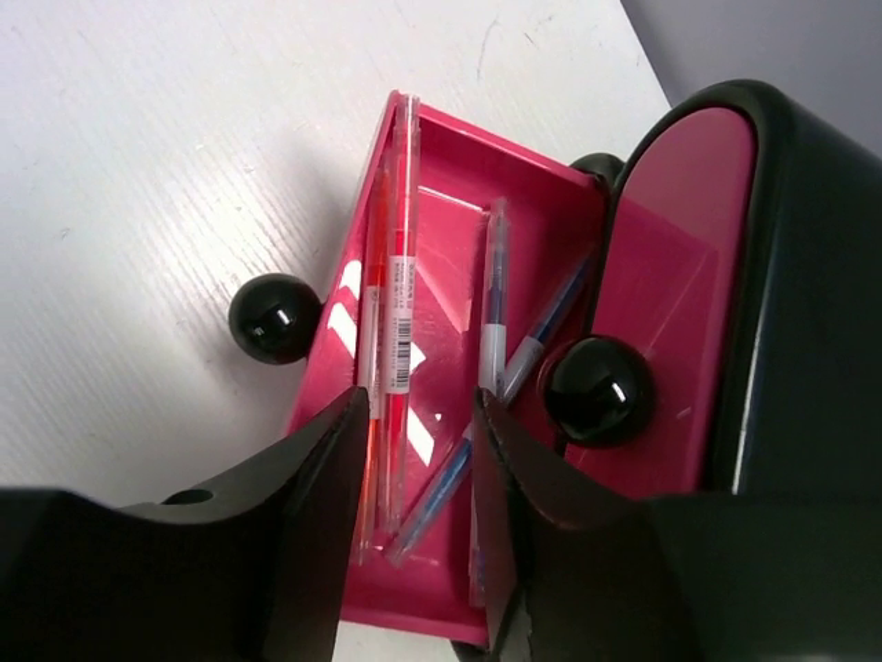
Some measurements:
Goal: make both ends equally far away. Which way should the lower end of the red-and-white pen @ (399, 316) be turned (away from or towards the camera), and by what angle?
Turn it towards the camera by 8 degrees.
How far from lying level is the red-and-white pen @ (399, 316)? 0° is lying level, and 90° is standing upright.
12 degrees.
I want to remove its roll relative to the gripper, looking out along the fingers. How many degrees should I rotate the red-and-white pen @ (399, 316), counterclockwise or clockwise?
Turn it counterclockwise by 4 degrees.
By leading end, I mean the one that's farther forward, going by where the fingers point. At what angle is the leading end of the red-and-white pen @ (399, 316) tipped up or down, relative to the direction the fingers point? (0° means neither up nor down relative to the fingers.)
Up by 48 degrees.
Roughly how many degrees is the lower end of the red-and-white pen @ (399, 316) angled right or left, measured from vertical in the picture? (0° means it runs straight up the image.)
Left by 3 degrees.
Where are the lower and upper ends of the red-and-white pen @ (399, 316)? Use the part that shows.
(389, 531) and (409, 95)
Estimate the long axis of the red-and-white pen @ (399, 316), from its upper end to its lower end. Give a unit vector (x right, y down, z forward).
[-0.06, 0.99, 0.14]
